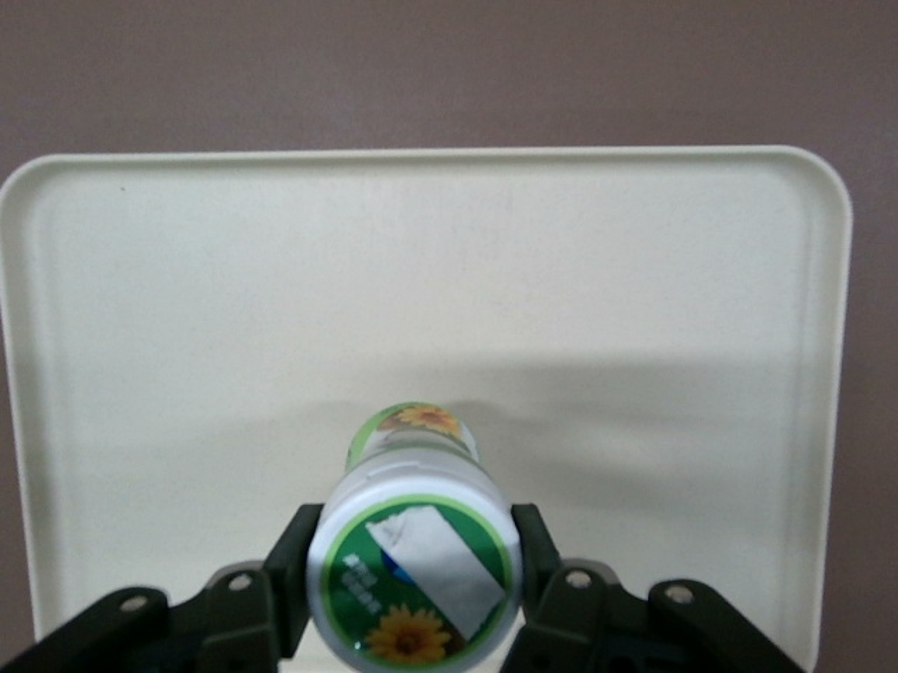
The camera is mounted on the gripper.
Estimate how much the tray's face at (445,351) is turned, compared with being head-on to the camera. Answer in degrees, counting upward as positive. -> -8
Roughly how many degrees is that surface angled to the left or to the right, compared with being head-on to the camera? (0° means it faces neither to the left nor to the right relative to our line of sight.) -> 3° to the left
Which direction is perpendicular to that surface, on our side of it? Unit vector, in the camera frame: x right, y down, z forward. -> (-0.04, 0.11, -0.99)
